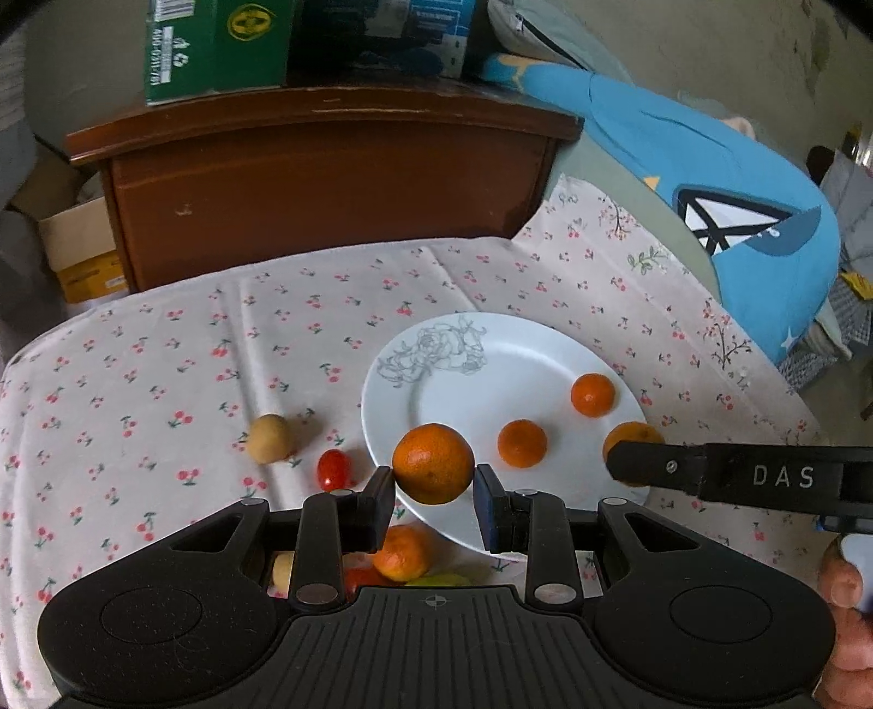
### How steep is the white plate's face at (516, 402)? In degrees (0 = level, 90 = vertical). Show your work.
Normal (right, down, forward): [0.16, -0.72, -0.68]
Up: [0.16, -0.70, -0.69]
Result: 1°

